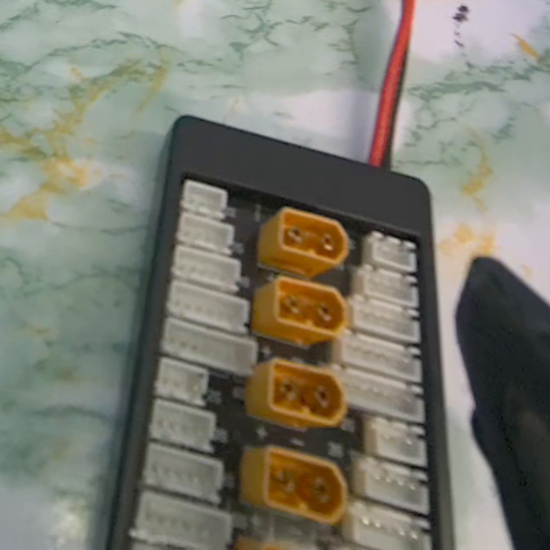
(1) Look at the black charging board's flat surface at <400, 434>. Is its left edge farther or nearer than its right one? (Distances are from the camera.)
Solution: nearer
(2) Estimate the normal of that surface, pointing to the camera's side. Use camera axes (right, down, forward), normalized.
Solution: (0.36, -0.18, -0.92)
